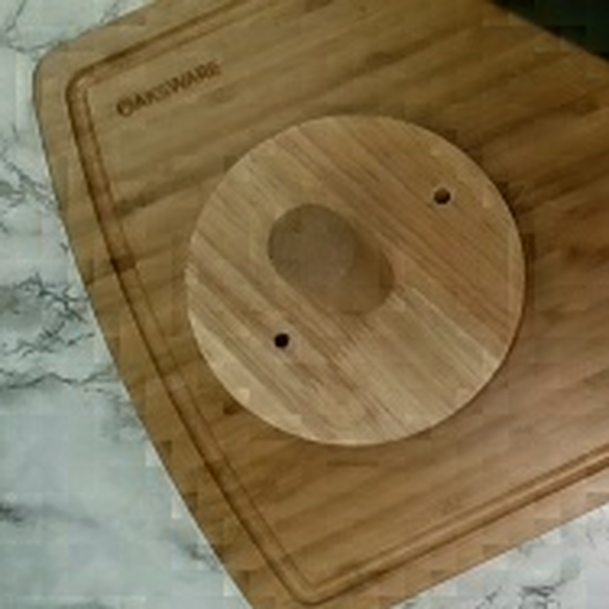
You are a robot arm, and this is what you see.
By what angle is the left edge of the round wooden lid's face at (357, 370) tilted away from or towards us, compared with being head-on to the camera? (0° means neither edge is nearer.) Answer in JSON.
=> {"direction": "away", "degrees": 13}
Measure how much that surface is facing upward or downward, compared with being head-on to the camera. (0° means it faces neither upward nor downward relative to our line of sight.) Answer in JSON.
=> {"direction": "up", "degrees": 5}
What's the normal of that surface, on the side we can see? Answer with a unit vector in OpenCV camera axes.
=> [-0.28, -0.15, -0.95]
